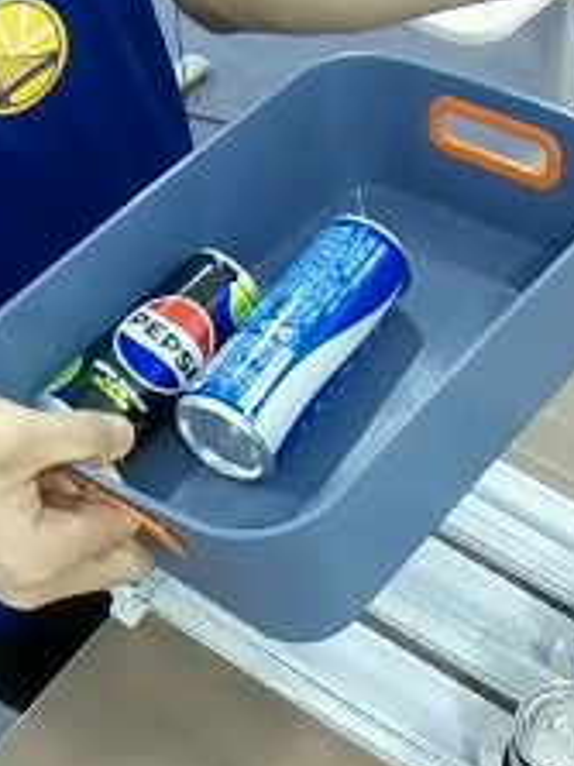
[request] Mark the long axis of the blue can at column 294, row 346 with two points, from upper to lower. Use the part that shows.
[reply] column 386, row 230 and column 203, row 463
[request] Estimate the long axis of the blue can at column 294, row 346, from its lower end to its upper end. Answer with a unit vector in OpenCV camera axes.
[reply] [0.54, -0.70, 0.46]
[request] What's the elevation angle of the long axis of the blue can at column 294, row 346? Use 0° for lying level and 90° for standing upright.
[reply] 0°
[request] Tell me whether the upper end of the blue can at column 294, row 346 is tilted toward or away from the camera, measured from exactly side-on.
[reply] away
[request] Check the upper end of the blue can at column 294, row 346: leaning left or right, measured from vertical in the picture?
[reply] right
